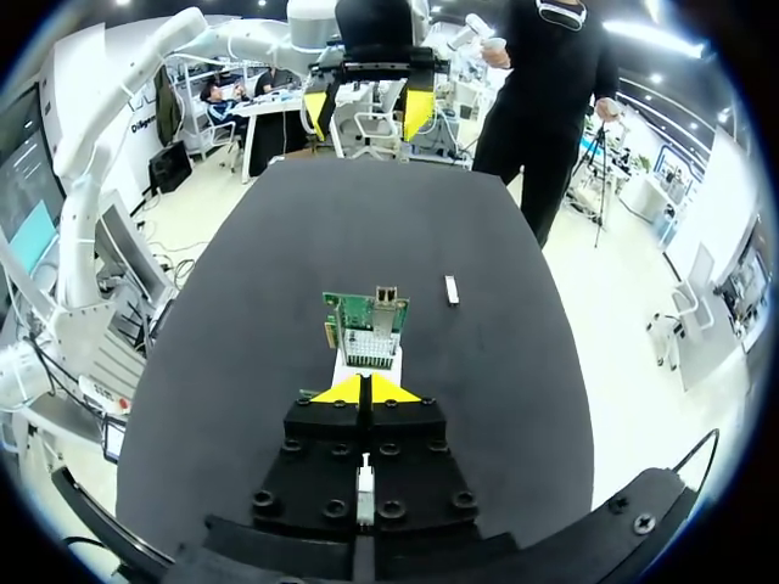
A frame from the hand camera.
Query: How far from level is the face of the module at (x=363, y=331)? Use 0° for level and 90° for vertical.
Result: 88 degrees
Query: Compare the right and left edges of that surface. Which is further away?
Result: Left
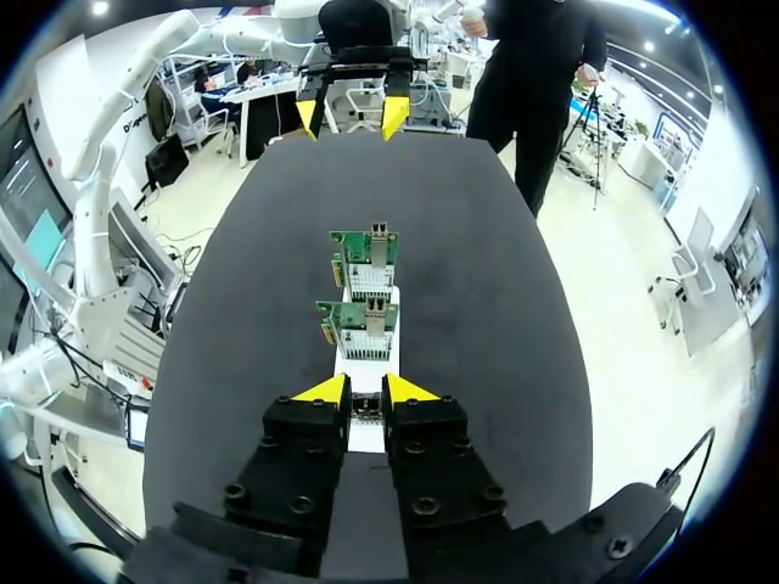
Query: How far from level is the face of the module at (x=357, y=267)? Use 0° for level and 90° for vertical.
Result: 87 degrees
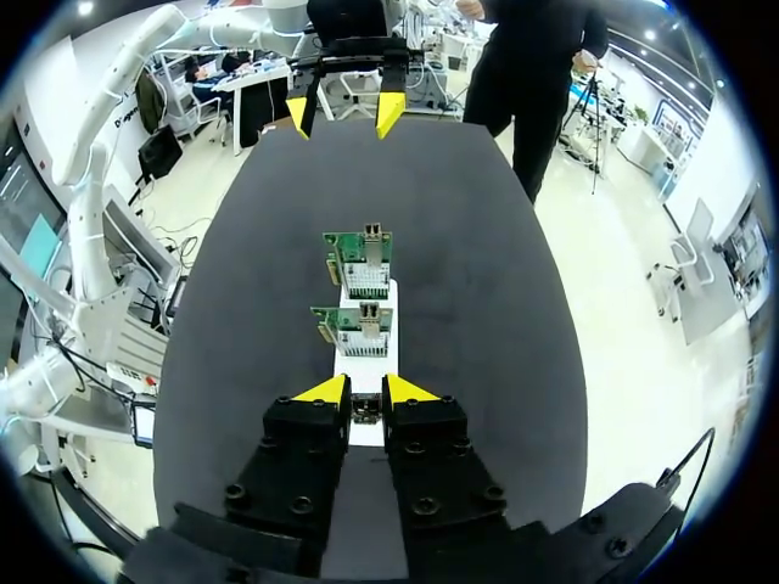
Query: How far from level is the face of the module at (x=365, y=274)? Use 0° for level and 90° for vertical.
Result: 90 degrees
